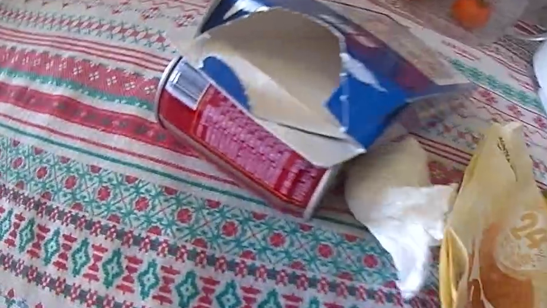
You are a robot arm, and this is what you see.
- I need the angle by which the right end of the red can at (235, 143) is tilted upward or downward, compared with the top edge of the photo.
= 38 deg downward
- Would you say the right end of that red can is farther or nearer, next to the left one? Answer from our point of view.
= Nearer
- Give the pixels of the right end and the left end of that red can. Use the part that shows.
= (317, 204) and (157, 80)
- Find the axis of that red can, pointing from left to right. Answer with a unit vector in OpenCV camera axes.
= (0.79, 0.58, -0.22)
